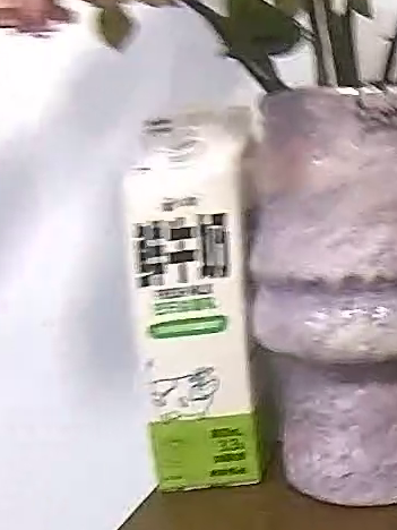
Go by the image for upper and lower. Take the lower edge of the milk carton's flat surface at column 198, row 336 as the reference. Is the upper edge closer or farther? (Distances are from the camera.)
closer
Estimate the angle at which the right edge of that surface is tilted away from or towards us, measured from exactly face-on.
16 degrees towards
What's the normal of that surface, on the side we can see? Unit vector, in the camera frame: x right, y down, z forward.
(-0.27, 0.20, -0.94)
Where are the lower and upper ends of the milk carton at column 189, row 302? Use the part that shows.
column 206, row 491 and column 188, row 113
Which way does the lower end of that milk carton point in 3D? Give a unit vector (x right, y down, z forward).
(0.09, 0.98, 0.17)
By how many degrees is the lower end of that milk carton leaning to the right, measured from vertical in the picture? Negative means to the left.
3
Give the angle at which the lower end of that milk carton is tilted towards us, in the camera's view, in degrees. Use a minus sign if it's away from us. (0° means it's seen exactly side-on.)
-13
